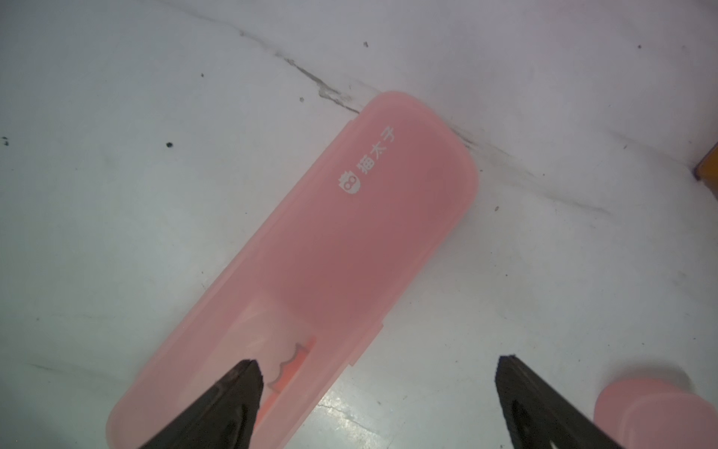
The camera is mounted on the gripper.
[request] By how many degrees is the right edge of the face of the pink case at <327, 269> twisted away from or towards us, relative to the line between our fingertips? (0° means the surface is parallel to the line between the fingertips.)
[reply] away from us by 7 degrees
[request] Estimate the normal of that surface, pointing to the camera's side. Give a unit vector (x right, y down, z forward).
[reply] x=0.08, y=-0.01, z=-1.00
